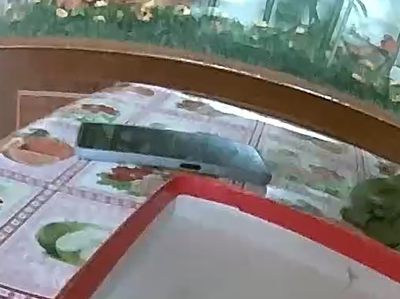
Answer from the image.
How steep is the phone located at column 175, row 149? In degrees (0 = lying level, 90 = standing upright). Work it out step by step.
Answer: Ends: left column 76, row 137; right column 273, row 170
Axis, right to left (right, down, forward): [-0.96, -0.19, -0.19]
Up: [0.22, -0.92, -0.33]
Result: 2 degrees
